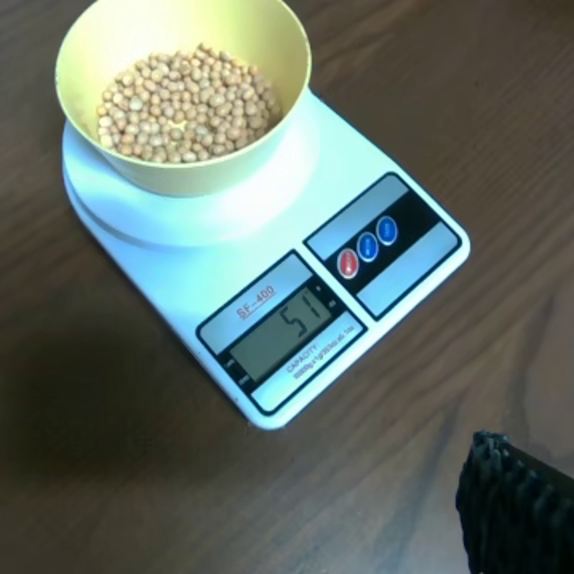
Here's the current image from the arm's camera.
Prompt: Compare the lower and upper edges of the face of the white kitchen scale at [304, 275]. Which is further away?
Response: Upper.

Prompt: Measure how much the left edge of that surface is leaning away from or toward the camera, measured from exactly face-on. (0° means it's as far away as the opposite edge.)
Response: Toward by 11°.

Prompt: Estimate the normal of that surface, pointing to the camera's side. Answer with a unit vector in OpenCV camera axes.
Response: x=0.14, y=-0.31, z=-0.94

